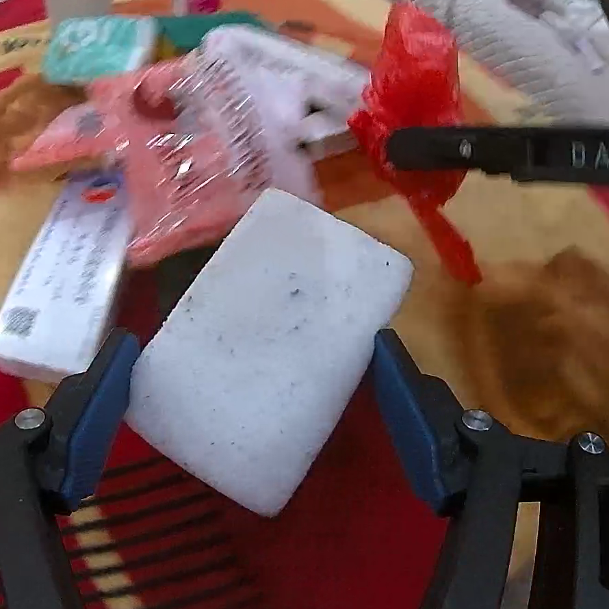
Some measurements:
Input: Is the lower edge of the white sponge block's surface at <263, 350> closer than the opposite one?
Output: yes
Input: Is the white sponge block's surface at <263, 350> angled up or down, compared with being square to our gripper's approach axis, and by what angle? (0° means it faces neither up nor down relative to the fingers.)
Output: 43° up
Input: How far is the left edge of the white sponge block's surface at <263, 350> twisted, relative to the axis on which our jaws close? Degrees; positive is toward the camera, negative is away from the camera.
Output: -1
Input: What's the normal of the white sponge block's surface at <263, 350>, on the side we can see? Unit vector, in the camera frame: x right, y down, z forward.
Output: (0.10, -0.32, -0.94)
